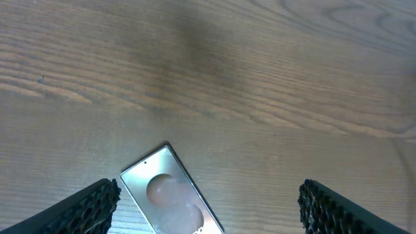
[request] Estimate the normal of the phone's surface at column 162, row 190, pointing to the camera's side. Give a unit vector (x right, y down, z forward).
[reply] [0.25, -0.03, -0.97]
